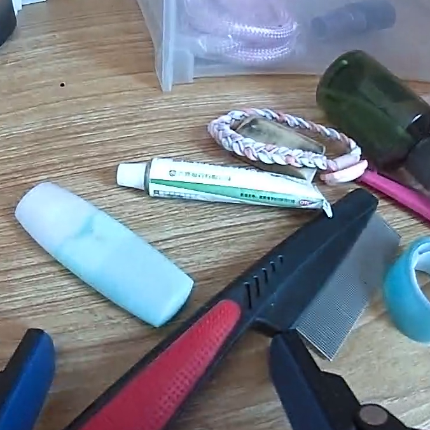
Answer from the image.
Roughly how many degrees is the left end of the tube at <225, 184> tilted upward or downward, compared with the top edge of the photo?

up by 7°

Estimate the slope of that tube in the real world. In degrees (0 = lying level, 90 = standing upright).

2°

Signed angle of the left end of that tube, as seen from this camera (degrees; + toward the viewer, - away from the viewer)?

2

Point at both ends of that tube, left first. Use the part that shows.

<116, 173> and <333, 199>

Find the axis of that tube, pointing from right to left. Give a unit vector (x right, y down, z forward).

x=-0.99, y=-0.12, z=-0.01

